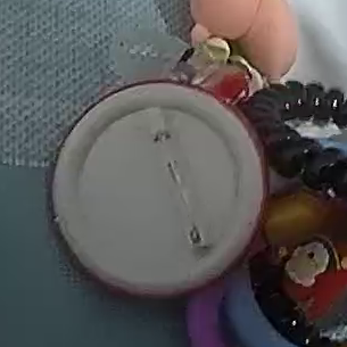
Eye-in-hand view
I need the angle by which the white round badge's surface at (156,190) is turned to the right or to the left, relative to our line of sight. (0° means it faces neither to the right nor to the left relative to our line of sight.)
2° to the left
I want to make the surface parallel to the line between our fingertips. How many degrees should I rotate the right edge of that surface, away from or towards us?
turn it 2° away from us
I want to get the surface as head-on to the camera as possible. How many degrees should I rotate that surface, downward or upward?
turn it 6° downward
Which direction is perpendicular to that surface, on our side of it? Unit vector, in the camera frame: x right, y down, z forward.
(-0.02, -0.14, -0.99)
